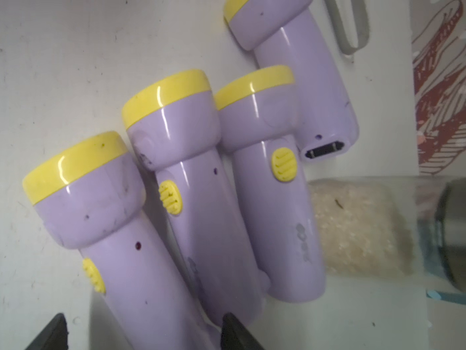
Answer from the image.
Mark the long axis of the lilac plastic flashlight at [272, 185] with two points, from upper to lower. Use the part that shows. [248, 74] and [297, 302]
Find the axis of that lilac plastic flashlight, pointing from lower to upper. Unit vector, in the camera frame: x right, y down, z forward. [-0.23, -0.97, -0.07]
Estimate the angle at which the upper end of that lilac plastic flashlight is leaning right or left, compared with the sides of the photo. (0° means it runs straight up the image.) 12° left
